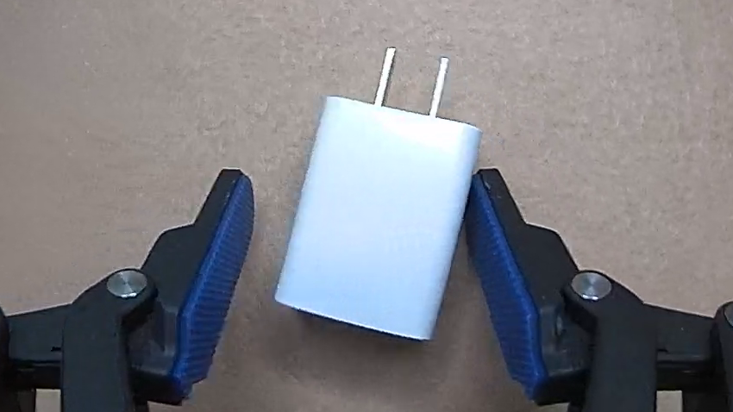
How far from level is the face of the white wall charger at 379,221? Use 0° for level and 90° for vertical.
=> 3°.
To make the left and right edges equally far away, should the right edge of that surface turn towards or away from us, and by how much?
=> Turn it 4° away from us.
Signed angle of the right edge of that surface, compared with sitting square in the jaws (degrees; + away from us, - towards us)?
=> -7
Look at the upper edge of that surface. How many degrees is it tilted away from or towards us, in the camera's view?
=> 0°.
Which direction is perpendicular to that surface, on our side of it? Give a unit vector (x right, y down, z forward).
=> (-0.10, -0.03, -0.99)
